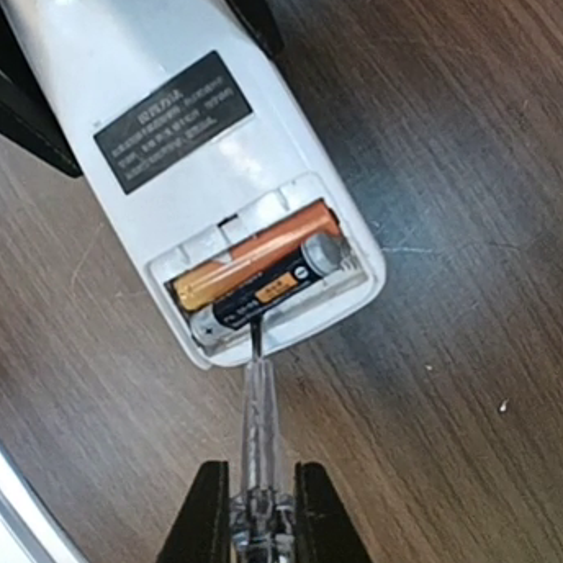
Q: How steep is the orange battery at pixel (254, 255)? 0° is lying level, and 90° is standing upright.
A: 14 deg
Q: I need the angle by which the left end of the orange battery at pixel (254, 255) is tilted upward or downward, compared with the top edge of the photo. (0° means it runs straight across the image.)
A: down by 32 deg
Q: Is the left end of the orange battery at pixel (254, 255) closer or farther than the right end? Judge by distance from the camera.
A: farther
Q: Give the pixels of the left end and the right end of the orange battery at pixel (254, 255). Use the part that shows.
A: (179, 302) and (330, 208)
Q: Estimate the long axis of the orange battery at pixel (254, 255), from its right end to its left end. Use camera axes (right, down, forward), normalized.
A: x=-0.82, y=0.49, z=0.31
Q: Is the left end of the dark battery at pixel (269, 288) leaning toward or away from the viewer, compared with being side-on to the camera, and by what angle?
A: away by 20 deg
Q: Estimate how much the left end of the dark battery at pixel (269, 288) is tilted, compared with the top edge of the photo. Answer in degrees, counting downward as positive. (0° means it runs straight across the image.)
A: 32
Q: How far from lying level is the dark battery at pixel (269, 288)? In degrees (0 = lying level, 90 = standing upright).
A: 14 deg
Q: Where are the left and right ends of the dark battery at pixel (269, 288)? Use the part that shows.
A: (195, 334) and (343, 242)
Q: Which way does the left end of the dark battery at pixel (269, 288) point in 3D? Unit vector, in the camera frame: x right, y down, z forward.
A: x=-0.81, y=0.51, z=0.30
